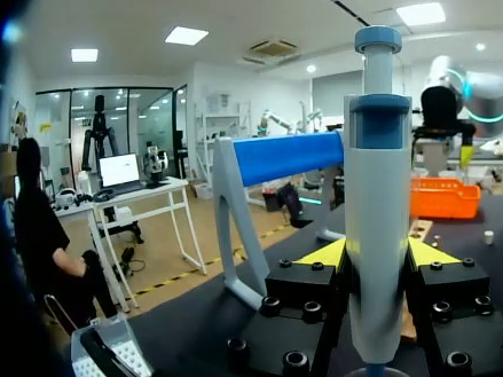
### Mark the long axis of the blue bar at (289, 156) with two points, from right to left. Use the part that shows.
(342, 148) and (236, 163)

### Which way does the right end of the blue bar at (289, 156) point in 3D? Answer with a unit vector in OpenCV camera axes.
[0.84, -0.20, 0.51]

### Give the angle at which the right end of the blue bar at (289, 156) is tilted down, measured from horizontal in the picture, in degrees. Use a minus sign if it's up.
-8

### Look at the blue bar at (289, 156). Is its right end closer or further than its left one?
further

